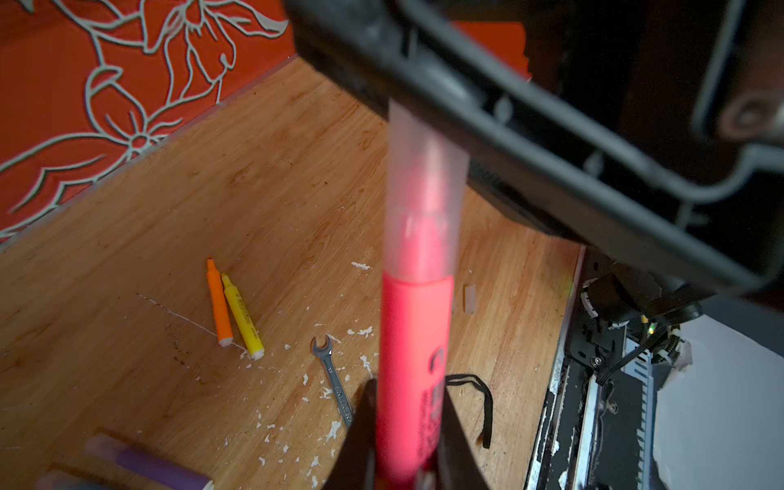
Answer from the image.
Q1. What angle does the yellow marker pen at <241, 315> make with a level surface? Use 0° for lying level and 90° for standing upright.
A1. 1°

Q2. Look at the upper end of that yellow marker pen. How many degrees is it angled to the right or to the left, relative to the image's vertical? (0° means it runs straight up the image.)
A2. To the left by 24°

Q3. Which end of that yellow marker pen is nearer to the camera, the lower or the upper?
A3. The lower end

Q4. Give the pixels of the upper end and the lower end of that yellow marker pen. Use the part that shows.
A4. <222, 273> and <260, 358>

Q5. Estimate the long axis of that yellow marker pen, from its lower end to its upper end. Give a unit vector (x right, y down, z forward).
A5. [-0.59, -0.72, 0.36]

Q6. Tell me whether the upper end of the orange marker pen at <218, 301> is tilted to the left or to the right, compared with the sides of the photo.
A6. To the left

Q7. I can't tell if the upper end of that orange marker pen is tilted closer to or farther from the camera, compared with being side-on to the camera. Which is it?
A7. Farther from the camera

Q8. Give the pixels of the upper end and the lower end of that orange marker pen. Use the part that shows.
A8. <210, 258> and <227, 346>

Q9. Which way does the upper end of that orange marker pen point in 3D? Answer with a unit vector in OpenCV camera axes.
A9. [-0.44, -0.80, 0.41]

